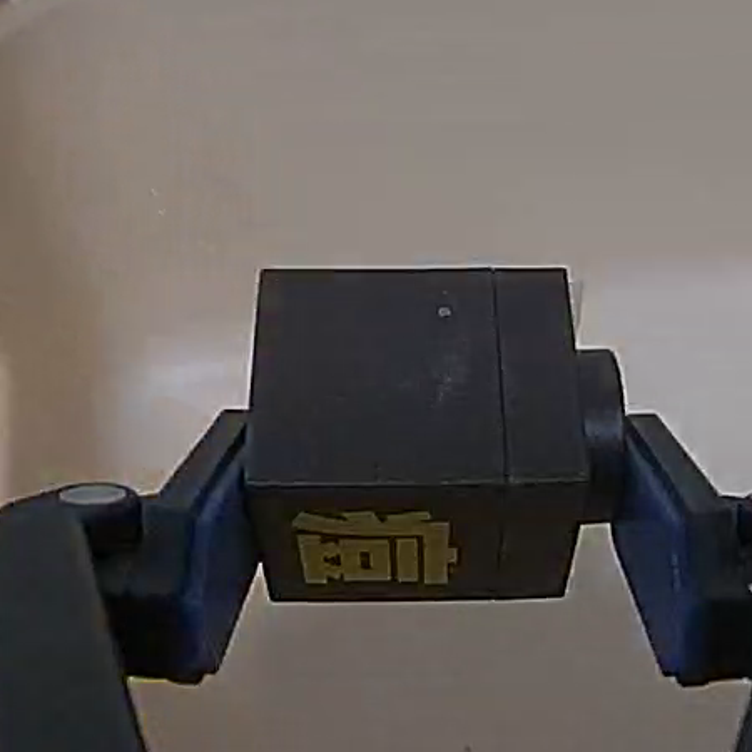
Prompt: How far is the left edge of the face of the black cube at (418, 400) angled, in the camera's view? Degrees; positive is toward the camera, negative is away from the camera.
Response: -1

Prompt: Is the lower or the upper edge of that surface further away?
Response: Upper.

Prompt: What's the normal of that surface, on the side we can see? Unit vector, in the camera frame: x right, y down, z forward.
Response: x=-0.04, y=-0.66, z=-0.75

